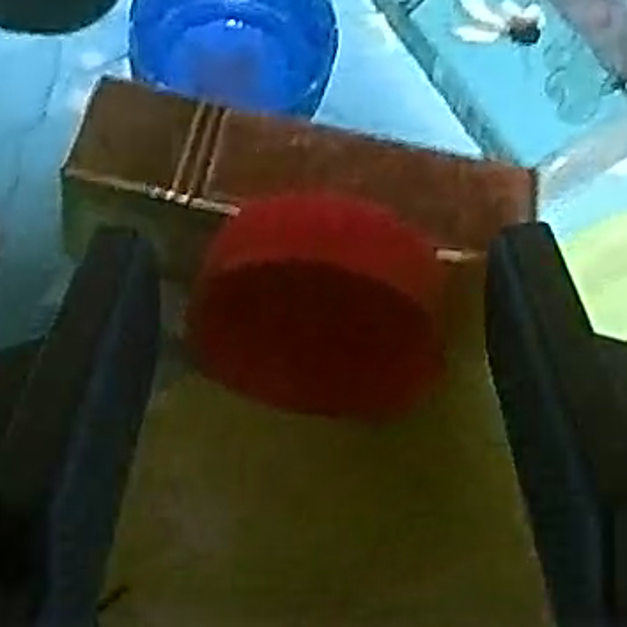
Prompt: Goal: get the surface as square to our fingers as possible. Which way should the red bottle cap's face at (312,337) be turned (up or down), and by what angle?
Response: Turn it 12 degrees up

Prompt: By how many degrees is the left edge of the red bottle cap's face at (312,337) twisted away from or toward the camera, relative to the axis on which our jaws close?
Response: 7 degrees away

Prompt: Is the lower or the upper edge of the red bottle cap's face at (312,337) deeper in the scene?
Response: Lower

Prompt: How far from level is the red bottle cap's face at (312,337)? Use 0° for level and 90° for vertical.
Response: 74 degrees

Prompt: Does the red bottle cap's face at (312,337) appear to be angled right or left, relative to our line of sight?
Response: Left

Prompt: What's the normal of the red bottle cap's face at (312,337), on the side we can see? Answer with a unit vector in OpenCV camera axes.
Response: (-0.12, 0.71, -0.69)

